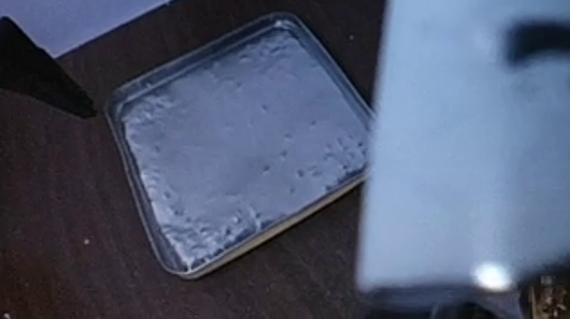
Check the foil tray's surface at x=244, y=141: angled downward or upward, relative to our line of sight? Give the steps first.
Normal (right, down, forward): x=-0.29, y=-0.53, z=-0.80
Result: Up.

